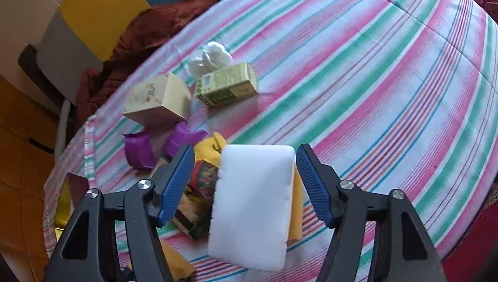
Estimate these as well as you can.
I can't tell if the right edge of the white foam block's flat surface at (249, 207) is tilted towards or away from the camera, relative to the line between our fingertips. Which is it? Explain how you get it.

Normal (right, down, forward): [-0.35, -0.27, -0.90]
Line between the fingertips: [1.00, 0.00, 0.02]
Result: Towards

